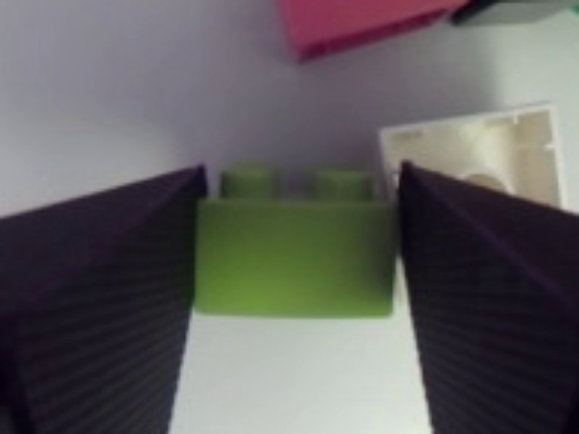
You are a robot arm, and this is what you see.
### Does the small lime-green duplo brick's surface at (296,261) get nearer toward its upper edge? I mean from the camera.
Yes.

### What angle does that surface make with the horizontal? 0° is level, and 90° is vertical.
4 deg.

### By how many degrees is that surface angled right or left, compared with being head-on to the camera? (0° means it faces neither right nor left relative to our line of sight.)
Left by 2 deg.

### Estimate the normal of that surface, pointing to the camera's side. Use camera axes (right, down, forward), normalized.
x=-0.04, y=0.20, z=-0.98

